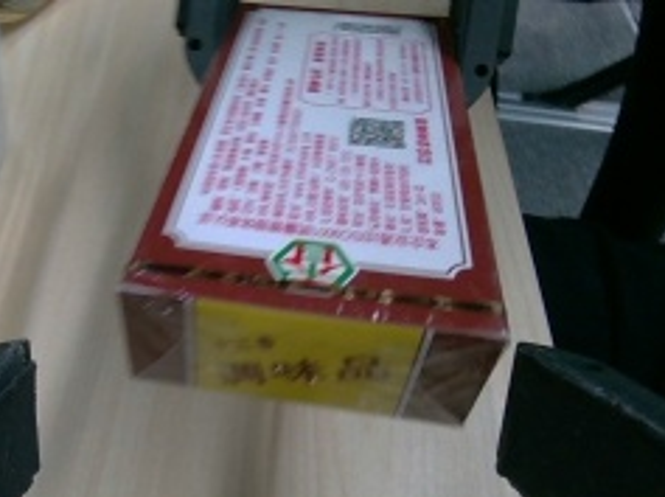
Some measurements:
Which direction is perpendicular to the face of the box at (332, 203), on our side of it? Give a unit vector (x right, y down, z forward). x=0.13, y=-0.75, z=-0.65
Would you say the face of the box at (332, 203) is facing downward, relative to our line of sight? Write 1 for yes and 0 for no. 0
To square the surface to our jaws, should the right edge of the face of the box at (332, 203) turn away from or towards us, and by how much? 0 degrees
